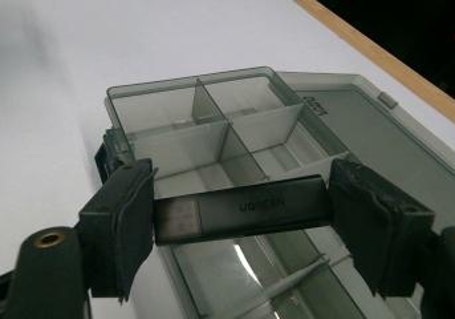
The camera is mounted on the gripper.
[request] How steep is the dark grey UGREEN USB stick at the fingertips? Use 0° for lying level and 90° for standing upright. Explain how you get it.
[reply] Ends: right x=329, y=197; left x=154, y=227
Axis, left to right (right, down, forward): [0.98, -0.17, 0.05]
Up: [0.19, -0.64, -0.74]
Result: 15°.
